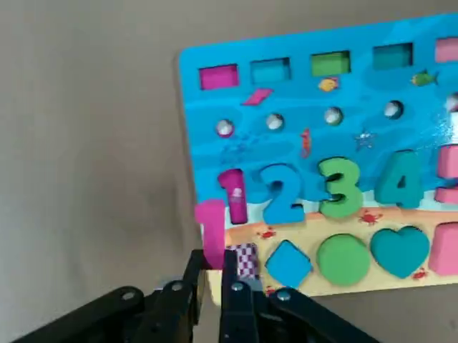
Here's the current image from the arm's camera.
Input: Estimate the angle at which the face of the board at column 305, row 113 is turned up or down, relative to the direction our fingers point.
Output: 1 deg down
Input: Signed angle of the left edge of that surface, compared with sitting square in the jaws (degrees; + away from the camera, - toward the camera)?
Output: 0
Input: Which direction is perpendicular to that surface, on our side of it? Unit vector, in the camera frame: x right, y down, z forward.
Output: x=-0.02, y=0.12, z=-0.99
